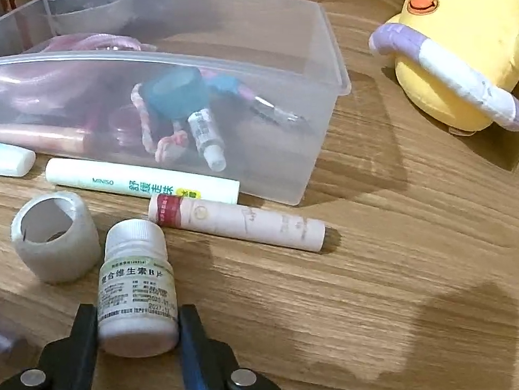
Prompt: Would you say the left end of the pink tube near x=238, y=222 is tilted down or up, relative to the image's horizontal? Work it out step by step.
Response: Ends: left x=148, y=206; right x=327, y=240
Result: up

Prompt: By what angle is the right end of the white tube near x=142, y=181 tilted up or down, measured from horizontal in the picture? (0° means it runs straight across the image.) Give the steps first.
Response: Ends: right x=239, y=192; left x=44, y=172
Result: down by 6°

